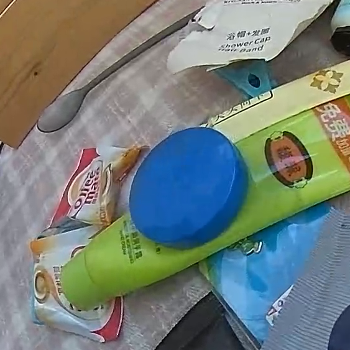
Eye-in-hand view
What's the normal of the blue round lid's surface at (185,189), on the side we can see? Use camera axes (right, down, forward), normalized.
x=-0.53, y=-0.39, z=-0.75
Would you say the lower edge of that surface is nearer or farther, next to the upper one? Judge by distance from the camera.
Nearer.
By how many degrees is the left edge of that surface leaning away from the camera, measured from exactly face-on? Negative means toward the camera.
33
